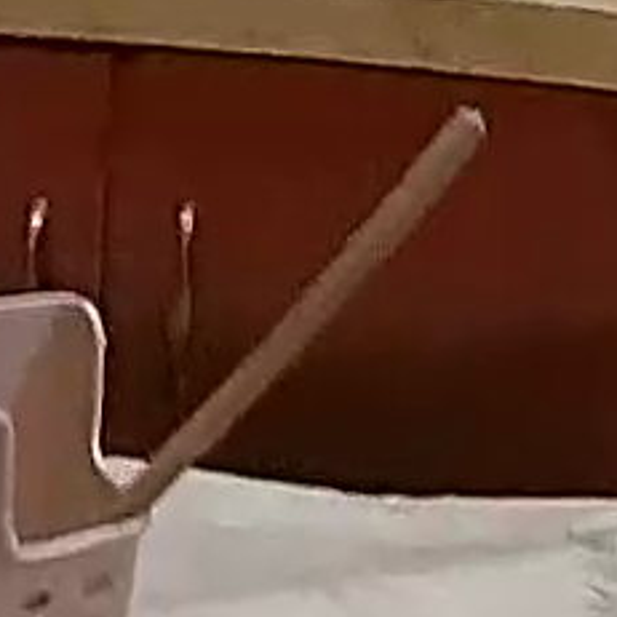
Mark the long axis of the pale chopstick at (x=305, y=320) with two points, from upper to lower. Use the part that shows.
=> (x=481, y=115) and (x=119, y=517)
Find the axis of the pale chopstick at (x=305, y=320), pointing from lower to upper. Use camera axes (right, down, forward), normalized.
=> x=0.67, y=-0.70, z=-0.25
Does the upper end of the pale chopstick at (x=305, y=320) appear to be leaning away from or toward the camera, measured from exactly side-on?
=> toward the camera
